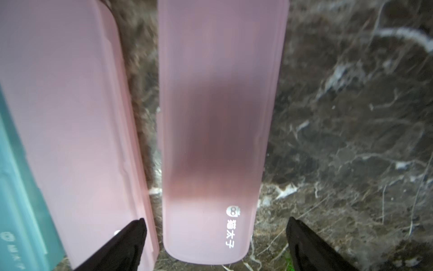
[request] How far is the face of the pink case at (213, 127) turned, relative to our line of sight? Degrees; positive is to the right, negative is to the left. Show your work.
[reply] Normal (right, down, forward): x=-0.01, y=0.24, z=-0.97
Result: -2
